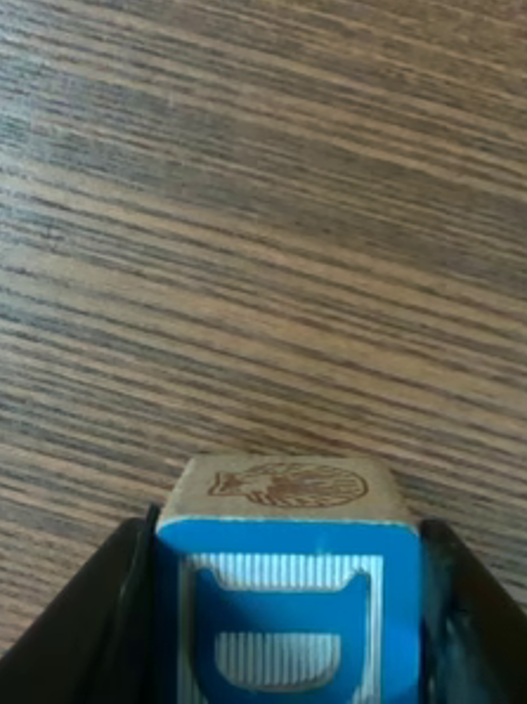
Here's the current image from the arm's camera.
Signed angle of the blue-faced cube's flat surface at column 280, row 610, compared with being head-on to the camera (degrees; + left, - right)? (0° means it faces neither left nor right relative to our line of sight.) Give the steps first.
Normal (right, down, forward): (-0.08, 0.14, -0.99)
Result: 4

